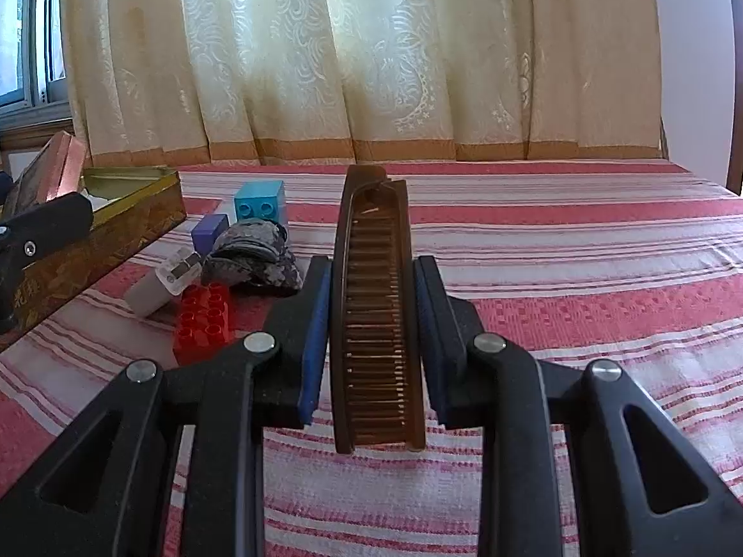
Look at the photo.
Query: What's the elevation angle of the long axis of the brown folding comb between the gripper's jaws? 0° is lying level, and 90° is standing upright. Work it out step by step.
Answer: Ends: upper (371, 164); lower (378, 452)
Axis, lower to upper (right, down, forward): (-0.02, -0.86, 0.51)
Up: (-0.04, -0.86, -0.51)
Result: 29°
